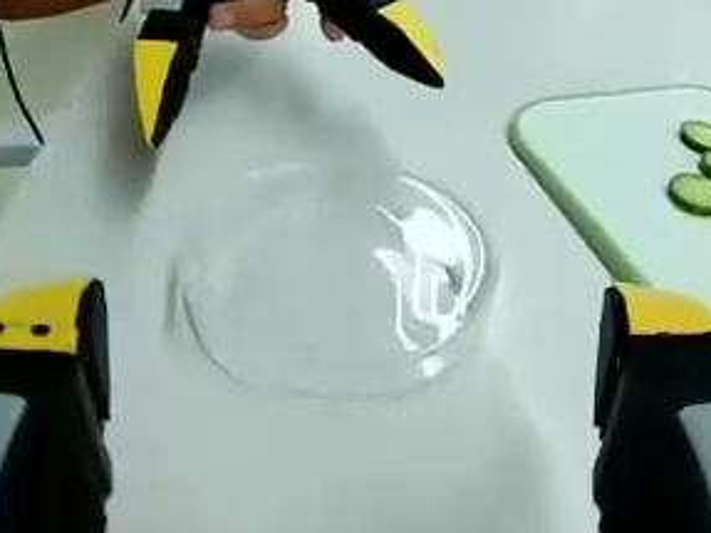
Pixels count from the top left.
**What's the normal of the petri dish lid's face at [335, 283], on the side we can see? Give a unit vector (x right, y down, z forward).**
(0.04, -0.71, -0.71)

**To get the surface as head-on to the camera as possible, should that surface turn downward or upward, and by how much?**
turn it down by 43°

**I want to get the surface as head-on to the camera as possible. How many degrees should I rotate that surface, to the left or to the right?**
turn it left by 2°

